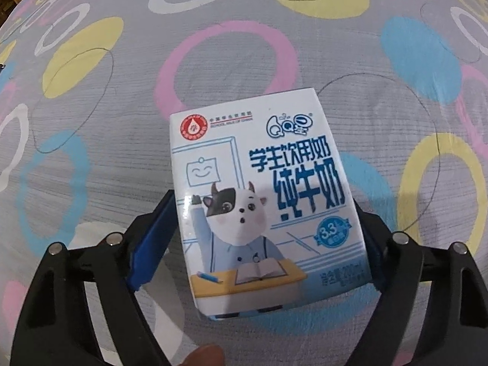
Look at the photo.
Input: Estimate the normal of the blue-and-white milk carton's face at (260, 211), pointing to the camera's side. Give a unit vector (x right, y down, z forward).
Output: x=-0.04, y=-0.22, z=-0.97
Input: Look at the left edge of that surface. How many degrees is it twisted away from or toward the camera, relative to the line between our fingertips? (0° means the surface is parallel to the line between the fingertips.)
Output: 0°.
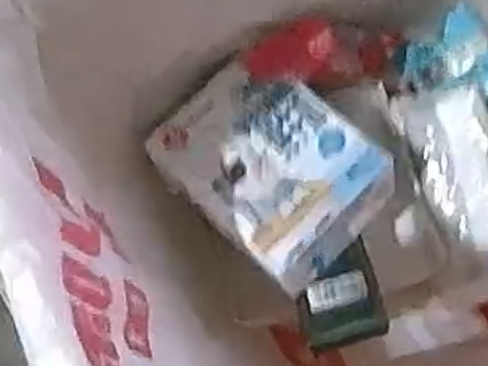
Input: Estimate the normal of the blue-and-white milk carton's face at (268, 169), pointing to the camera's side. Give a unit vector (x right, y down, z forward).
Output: x=-0.17, y=-0.29, z=-0.94
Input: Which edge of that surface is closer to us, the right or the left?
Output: The right edge.
